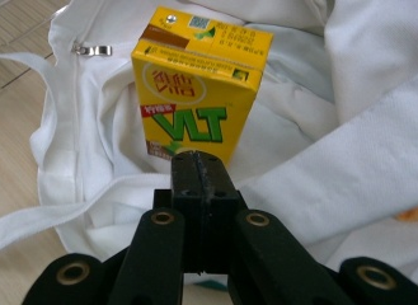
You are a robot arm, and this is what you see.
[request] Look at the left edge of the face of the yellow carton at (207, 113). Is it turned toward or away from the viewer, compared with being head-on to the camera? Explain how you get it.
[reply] Normal (right, down, forward): x=-0.28, y=0.83, z=-0.48
Result: away
